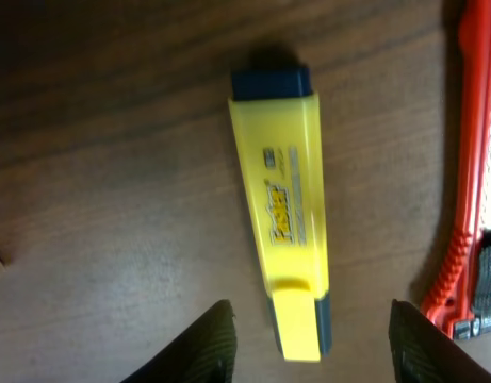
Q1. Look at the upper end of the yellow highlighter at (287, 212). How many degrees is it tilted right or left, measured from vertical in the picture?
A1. left by 7 degrees

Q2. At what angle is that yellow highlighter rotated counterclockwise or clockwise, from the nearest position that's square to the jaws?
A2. counterclockwise by 4 degrees

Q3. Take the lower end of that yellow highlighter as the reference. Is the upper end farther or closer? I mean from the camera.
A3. closer

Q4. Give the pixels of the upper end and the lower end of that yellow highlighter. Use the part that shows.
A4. (270, 68) and (305, 363)

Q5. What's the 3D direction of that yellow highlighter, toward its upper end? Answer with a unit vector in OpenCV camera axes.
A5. x=-0.16, y=-0.88, z=-0.45

